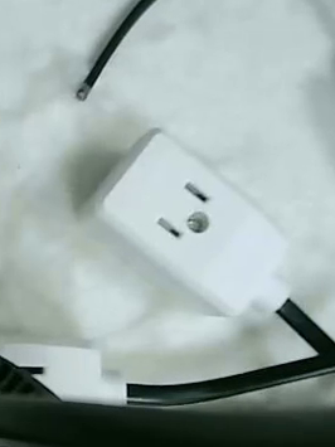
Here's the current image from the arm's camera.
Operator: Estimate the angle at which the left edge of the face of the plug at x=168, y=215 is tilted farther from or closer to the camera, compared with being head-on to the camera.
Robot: closer to the camera by 23°
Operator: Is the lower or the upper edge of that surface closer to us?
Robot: the lower edge
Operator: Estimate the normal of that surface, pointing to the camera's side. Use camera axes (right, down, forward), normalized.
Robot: (0.38, -0.17, -0.91)
